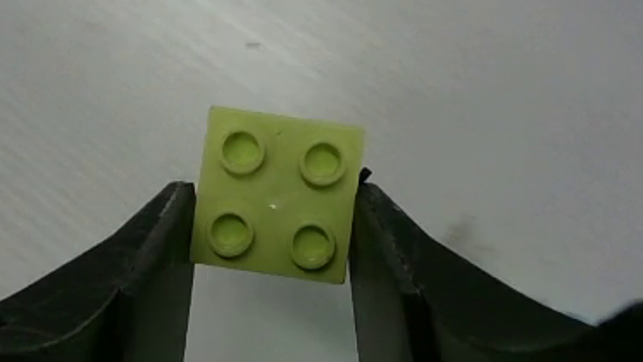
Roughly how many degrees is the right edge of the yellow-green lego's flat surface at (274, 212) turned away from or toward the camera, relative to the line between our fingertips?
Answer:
toward by 1 degree
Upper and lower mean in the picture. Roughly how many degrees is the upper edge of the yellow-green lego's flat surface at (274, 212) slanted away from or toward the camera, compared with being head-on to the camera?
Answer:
toward by 8 degrees
